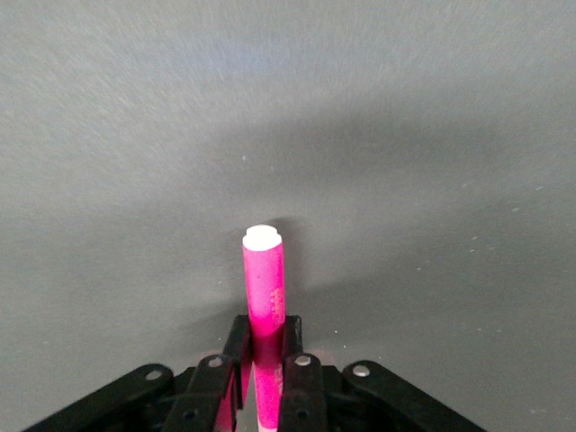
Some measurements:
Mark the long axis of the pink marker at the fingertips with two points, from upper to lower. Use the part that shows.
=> x=262, y=225 and x=270, y=431
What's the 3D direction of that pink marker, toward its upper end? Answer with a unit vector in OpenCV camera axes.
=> x=-0.01, y=-0.95, z=-0.30
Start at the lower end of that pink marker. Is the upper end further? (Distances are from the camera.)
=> Nope
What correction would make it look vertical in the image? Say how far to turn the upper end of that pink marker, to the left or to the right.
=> Turn it right by 2°
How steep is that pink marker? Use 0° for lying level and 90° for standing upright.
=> 0°
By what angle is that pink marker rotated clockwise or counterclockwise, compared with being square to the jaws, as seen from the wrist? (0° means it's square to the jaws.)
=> 0°
